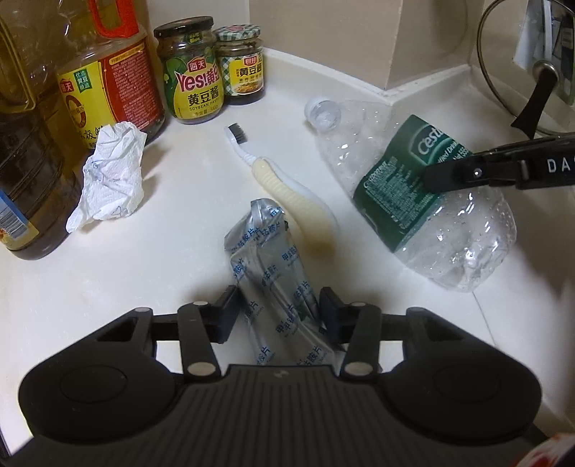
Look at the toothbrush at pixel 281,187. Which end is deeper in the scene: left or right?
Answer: The left end.
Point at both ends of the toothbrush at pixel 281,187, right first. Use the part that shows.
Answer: 340,244 and 222,131
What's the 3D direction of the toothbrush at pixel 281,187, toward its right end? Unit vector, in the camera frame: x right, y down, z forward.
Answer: x=0.58, y=0.65, z=-0.50
